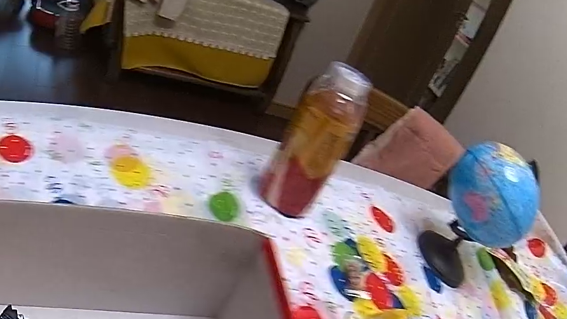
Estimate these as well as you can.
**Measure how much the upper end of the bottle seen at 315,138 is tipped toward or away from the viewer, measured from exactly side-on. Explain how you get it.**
Ends: upper 350,66; lower 277,210
Axis, lower to upper (right, down, forward): (0.45, -0.83, -0.33)
Result: toward the viewer by 16 degrees

